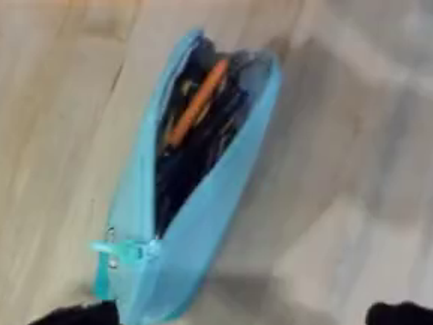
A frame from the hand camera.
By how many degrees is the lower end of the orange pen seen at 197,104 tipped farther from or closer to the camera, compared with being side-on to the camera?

20 degrees closer to the camera

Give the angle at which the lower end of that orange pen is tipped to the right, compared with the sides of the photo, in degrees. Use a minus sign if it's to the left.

-33

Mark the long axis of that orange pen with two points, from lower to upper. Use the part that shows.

169,146 and 226,59

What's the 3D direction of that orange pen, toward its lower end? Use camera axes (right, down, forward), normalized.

[-0.52, 0.81, -0.27]

